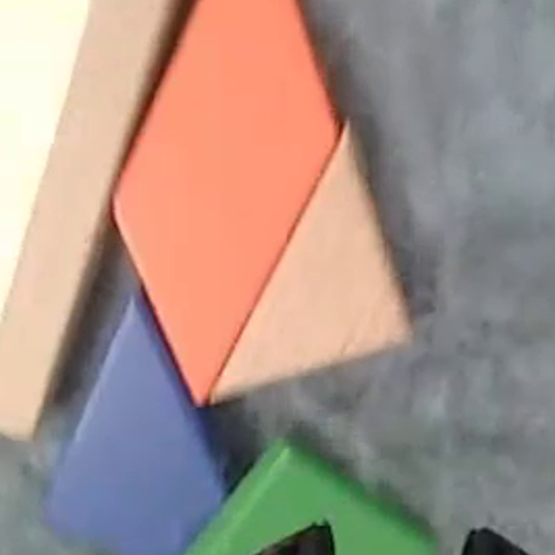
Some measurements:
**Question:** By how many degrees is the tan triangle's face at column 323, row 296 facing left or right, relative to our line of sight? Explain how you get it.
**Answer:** Normal (right, down, forward): x=-0.12, y=0.28, z=-0.95
Result: Left by 5 degrees

